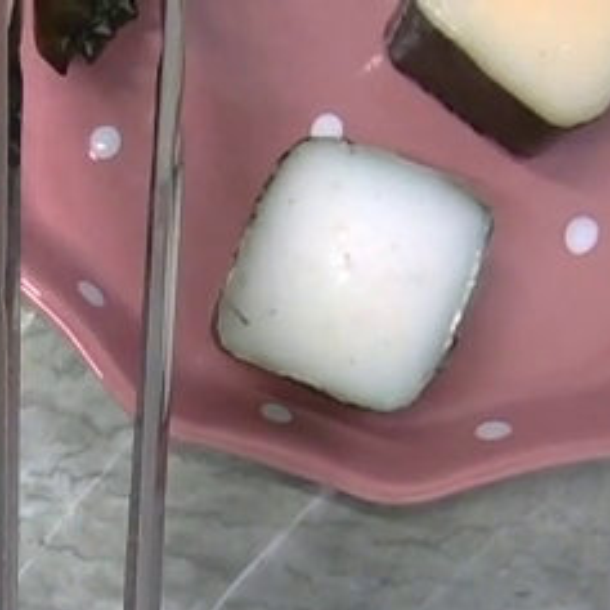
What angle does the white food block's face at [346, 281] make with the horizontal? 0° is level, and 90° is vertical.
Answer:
1 degree
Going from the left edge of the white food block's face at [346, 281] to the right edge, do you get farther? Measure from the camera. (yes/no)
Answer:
Yes
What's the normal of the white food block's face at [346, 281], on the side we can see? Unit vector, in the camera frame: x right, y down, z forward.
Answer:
[0.15, -0.09, -0.98]
